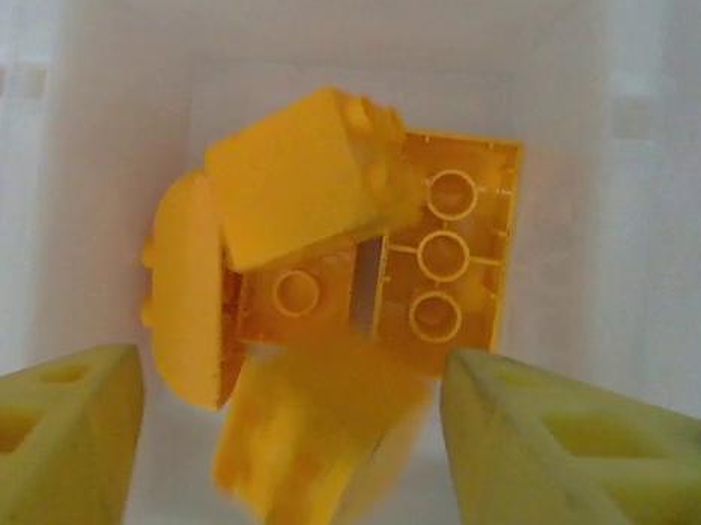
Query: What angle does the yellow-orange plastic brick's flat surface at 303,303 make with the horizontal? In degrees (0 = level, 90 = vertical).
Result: 3°.
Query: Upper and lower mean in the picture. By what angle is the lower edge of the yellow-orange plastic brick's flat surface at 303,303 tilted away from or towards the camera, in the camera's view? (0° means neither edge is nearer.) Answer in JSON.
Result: {"direction": "away", "degrees": 10}
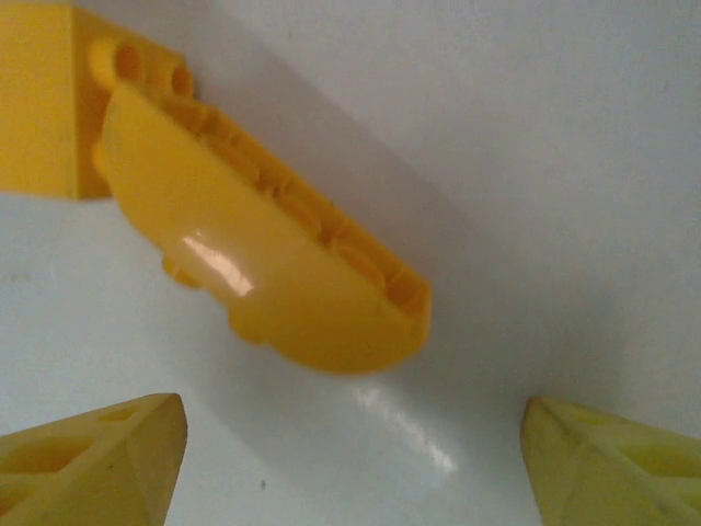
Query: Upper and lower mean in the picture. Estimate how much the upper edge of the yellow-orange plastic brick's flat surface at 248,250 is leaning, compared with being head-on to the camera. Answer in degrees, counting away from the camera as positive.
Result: -12
